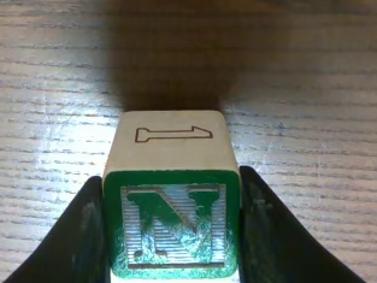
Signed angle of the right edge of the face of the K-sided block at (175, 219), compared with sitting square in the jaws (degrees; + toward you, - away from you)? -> 0
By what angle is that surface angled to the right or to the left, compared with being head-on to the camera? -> 1° to the right.
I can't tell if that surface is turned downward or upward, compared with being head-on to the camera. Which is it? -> Downward.
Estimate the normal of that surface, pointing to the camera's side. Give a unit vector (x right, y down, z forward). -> [0.05, 0.32, -0.94]
